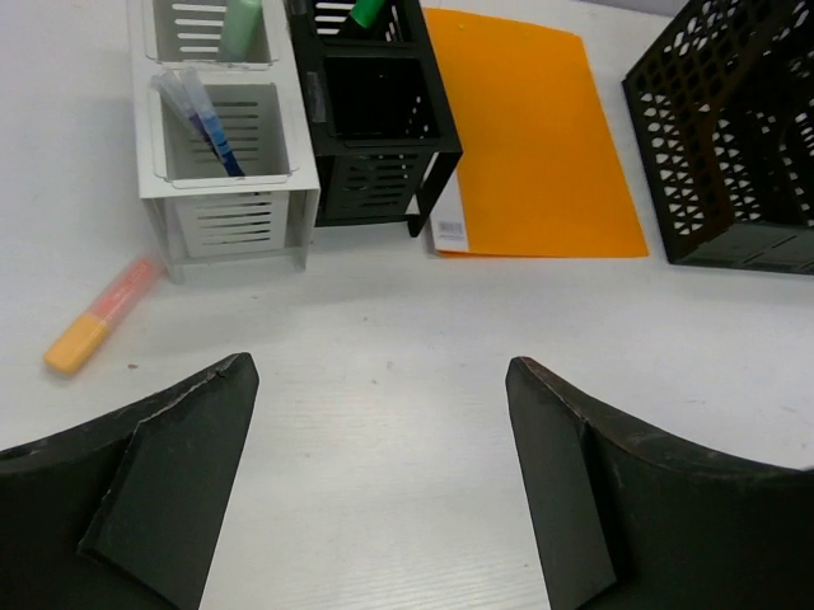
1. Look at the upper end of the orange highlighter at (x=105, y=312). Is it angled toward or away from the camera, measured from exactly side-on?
away from the camera
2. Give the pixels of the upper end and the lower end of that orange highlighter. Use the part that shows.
(x=152, y=260) and (x=54, y=369)
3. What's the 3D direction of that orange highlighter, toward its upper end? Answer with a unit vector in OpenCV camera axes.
x=0.38, y=-0.75, z=0.54
